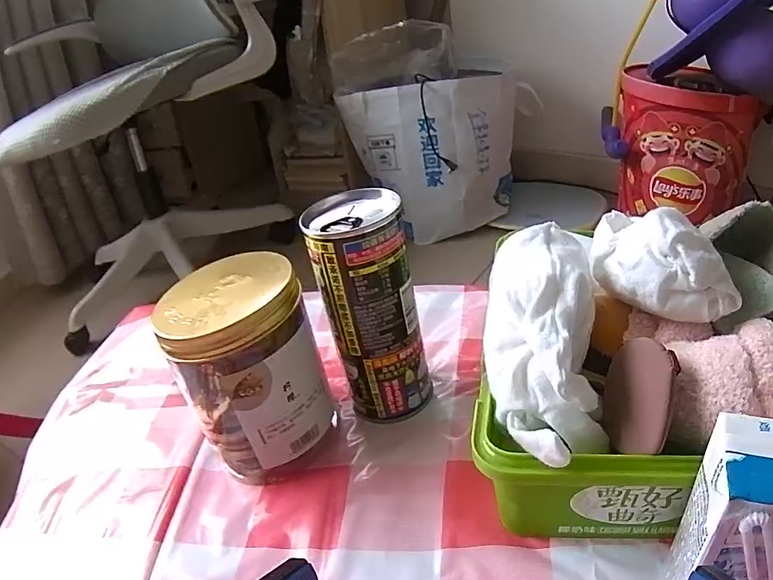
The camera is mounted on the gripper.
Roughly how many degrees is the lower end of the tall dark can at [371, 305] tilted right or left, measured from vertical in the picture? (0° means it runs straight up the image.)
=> right by 13 degrees
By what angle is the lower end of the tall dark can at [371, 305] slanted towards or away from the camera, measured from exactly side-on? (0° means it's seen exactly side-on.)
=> away by 32 degrees
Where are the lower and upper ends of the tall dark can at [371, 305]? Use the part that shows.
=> [398, 420] and [347, 191]
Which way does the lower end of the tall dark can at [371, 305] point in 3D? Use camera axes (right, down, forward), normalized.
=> x=0.18, y=0.85, z=0.50
